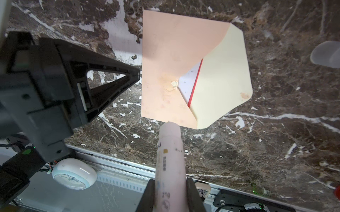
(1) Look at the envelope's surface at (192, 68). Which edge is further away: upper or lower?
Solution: The lower edge
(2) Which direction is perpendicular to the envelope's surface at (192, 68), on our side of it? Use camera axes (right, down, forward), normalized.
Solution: (-0.13, 0.50, -0.85)
